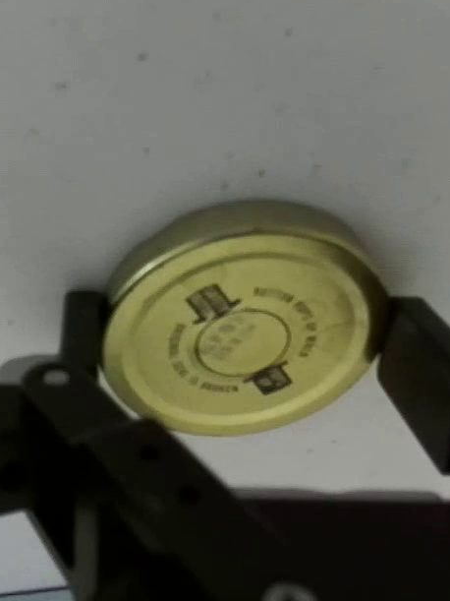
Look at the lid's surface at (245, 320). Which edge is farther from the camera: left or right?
Right.

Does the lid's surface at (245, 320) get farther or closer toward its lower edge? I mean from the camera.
Farther.

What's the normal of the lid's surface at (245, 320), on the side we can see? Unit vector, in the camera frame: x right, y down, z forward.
x=0.17, y=0.63, z=-0.76

